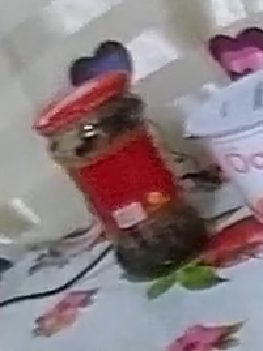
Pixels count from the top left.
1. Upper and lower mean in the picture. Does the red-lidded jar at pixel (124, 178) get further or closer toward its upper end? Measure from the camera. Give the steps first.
Ends: upper (75, 87); lower (174, 270)
Axis, lower to upper (right, down, forward): [-0.46, -0.84, -0.28]
Result: Closer
